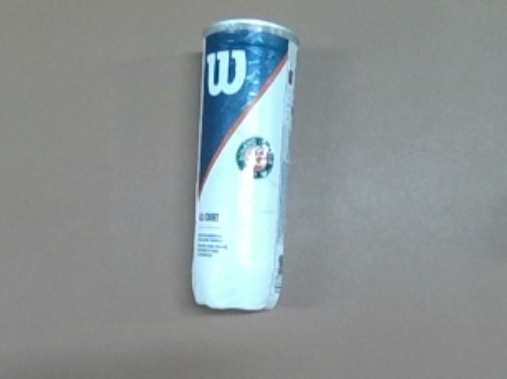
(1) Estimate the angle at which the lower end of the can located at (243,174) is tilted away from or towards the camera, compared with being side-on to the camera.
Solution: Towards the camera by 6°
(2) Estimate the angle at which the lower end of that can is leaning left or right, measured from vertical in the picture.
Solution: Left by 3°
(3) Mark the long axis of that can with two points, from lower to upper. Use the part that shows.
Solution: (236,310) and (252,19)
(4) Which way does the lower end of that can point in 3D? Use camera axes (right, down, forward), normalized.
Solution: (-0.06, 0.99, -0.09)
